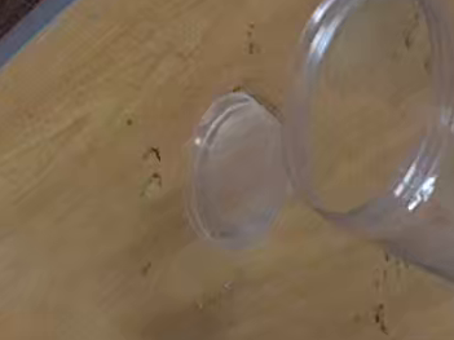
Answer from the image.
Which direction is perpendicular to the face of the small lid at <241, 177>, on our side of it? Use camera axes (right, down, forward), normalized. x=-0.73, y=-0.31, z=-0.61
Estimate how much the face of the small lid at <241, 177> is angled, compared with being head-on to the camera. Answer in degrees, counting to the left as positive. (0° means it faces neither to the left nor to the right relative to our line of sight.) 49
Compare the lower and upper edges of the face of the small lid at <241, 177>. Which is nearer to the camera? lower
